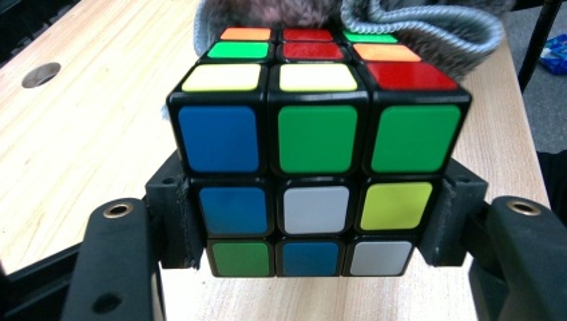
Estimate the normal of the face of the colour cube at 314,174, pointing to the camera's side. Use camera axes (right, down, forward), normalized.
[-0.02, 0.55, -0.83]
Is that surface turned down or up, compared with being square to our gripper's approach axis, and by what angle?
16° down.
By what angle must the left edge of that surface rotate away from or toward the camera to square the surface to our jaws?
Turn it 1° toward the camera.
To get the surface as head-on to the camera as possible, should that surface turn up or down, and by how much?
Turn it 36° up.
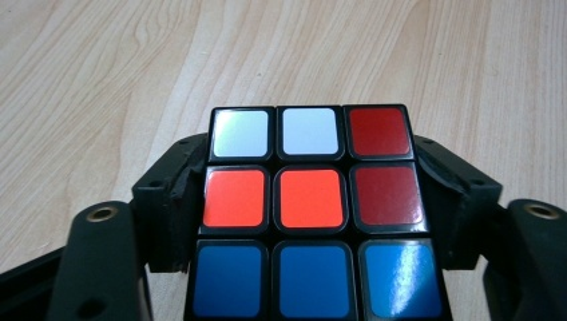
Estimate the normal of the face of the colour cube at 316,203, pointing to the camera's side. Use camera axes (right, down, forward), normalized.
[-0.02, -0.49, -0.87]
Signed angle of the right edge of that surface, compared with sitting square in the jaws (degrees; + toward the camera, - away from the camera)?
1
